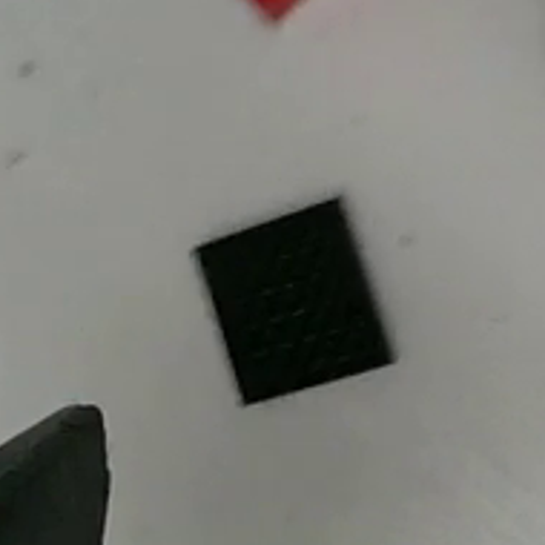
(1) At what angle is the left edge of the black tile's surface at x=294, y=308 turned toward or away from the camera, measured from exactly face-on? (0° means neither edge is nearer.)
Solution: 24 degrees away from the camera
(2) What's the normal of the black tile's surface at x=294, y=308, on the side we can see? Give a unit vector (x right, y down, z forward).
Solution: [-0.42, 0.09, -0.90]
